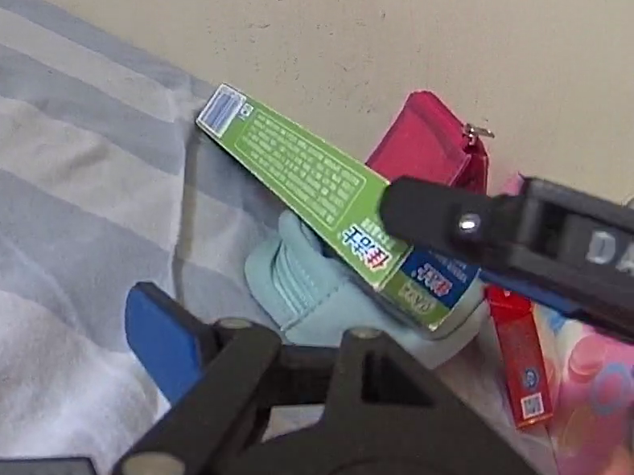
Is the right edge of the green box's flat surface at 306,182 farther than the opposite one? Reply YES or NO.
NO
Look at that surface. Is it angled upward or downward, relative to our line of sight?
Up
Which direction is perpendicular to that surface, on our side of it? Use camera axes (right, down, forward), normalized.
x=-0.67, y=-0.41, z=-0.62
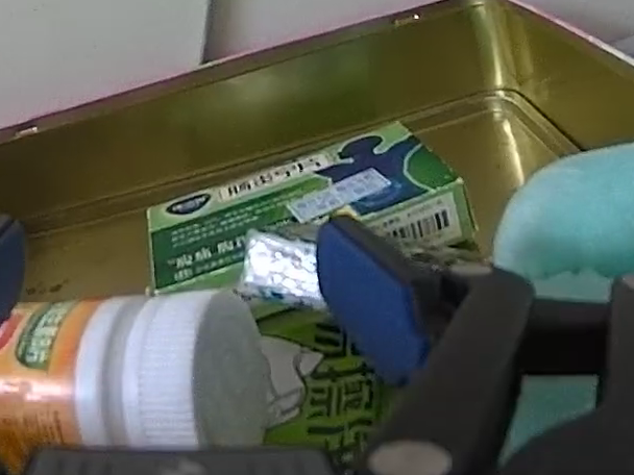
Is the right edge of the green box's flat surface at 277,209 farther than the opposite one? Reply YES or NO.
NO
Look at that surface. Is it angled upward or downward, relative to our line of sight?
Up
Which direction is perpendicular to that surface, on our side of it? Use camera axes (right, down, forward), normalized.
x=-0.25, y=-0.83, z=-0.50
